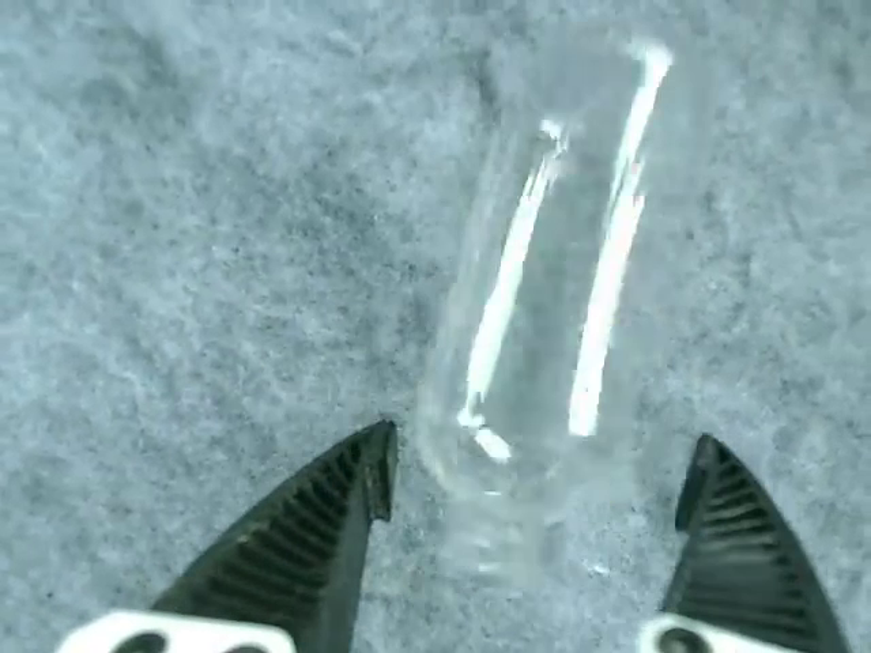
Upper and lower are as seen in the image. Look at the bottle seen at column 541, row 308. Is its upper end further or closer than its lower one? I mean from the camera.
further
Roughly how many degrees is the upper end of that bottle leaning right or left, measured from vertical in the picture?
13° right
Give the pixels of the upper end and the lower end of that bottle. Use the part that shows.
column 606, row 27 and column 481, row 573
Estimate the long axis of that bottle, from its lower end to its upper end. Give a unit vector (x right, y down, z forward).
[0.24, -0.96, 0.11]
